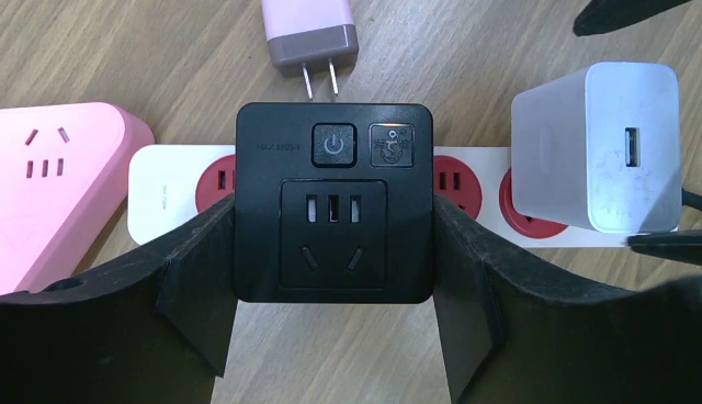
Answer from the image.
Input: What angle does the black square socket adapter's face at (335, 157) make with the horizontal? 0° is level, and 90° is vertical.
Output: 2°.
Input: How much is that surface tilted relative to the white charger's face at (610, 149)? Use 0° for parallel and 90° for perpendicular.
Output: 2°.
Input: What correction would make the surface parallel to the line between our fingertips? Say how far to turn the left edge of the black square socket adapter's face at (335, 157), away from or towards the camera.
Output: Turn it 2° away from the camera.
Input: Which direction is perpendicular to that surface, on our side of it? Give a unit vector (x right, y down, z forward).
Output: x=0.02, y=0.04, z=-1.00
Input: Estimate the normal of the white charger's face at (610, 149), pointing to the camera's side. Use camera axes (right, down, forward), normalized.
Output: x=0.05, y=0.06, z=-1.00
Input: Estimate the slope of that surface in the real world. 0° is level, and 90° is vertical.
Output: 1°.
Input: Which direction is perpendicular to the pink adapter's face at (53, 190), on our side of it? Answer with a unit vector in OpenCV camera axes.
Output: x=0.04, y=-0.07, z=-1.00
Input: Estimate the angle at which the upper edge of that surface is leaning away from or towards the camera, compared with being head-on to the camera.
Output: 8° away.
